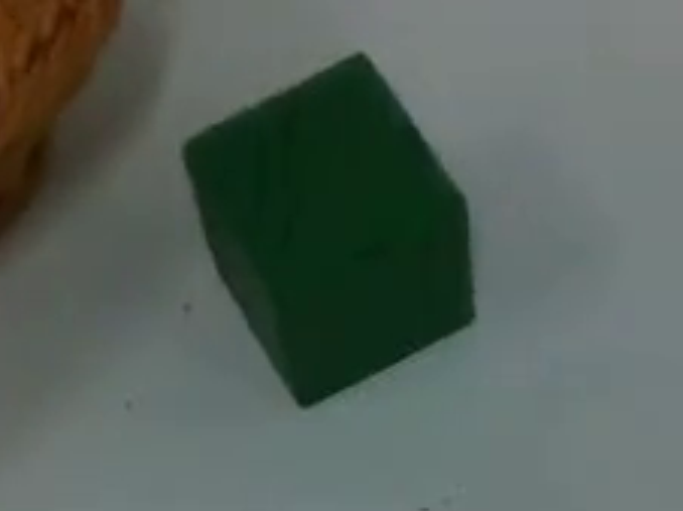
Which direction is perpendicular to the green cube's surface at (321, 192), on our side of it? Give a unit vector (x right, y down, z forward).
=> (-0.11, -0.53, -0.84)
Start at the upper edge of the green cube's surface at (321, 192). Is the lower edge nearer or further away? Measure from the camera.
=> nearer
